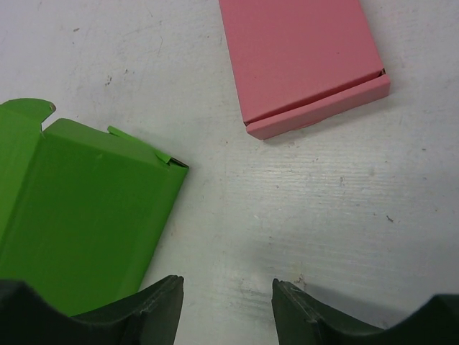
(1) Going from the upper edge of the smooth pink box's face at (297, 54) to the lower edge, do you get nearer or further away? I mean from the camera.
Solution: Nearer.
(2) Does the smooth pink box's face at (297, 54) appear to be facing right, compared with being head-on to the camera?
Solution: No.
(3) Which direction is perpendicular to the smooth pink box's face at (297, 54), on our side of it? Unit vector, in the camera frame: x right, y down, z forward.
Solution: (-0.50, -0.12, -0.86)
